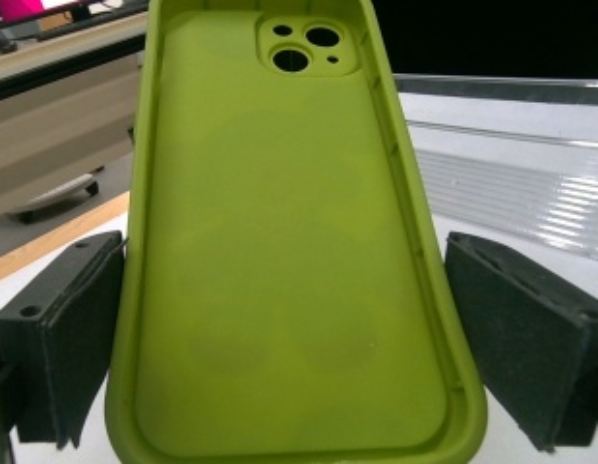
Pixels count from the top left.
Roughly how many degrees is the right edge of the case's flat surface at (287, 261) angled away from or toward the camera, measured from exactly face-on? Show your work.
Normal (right, down, forward): [0.15, -0.42, -0.89]
Result: away by 8°
